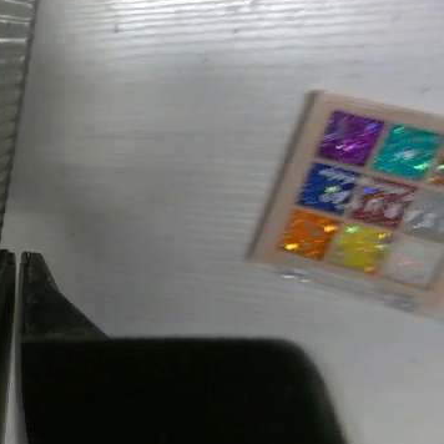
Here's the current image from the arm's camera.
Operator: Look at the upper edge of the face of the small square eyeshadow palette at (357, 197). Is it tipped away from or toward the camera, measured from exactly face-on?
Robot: Toward the camera.
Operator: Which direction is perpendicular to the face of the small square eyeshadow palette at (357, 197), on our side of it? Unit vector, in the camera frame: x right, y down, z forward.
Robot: x=0.07, y=0.35, z=-0.93
